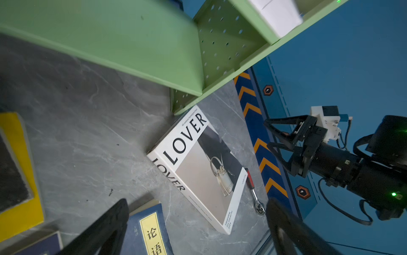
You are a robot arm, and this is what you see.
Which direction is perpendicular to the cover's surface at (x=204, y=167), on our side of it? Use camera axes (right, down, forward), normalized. [0.65, -0.29, -0.70]
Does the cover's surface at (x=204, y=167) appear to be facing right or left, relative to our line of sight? Right
